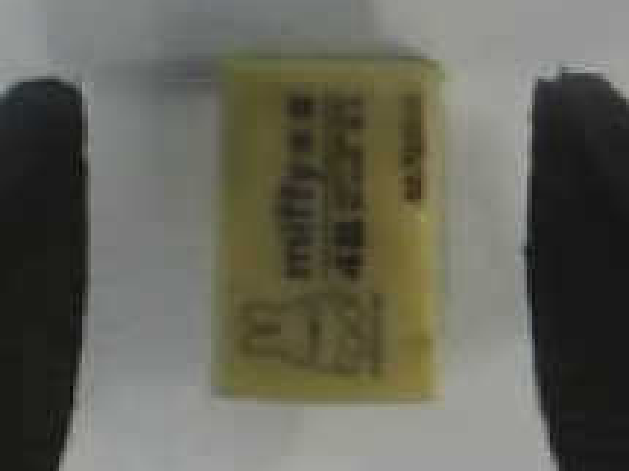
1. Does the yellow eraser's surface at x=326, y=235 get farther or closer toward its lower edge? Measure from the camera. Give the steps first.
Normal (right, down, forward): x=-0.02, y=0.22, z=-0.98
Result: farther
